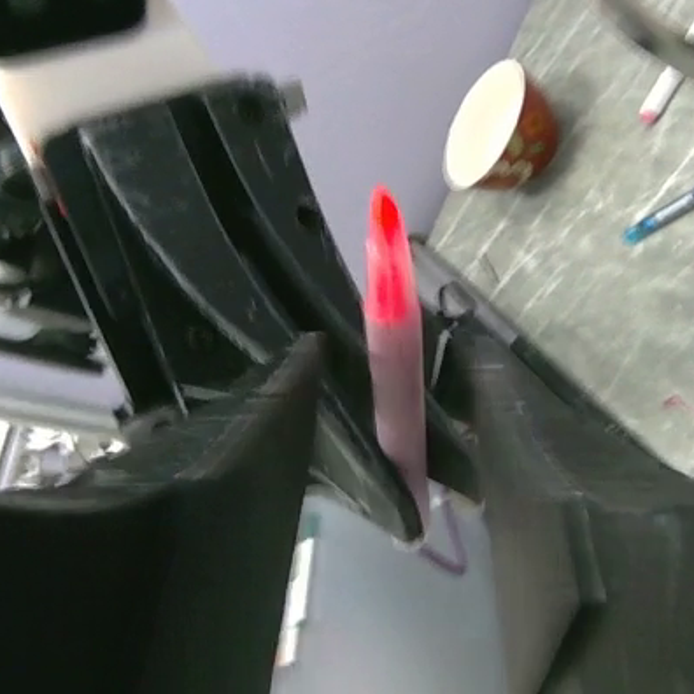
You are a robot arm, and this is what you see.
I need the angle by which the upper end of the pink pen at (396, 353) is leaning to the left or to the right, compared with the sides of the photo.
left by 6°
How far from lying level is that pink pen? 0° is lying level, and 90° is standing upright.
31°
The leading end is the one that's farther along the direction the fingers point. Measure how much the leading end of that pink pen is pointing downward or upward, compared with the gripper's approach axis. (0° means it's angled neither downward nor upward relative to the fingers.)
up by 72°
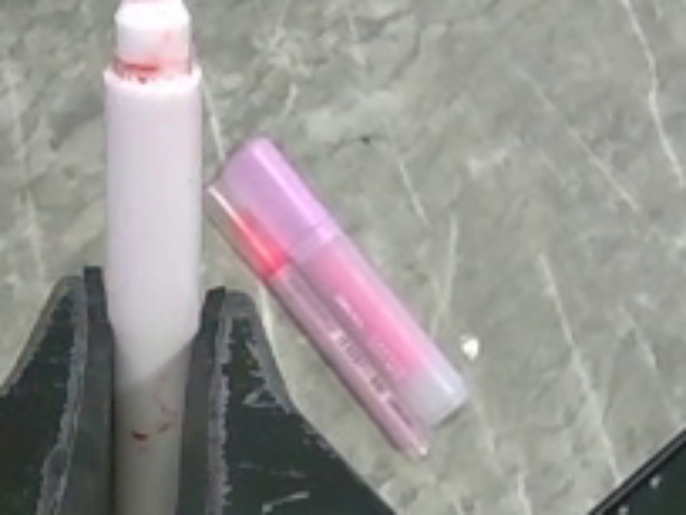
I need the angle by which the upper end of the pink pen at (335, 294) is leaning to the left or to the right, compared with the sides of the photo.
left by 39°
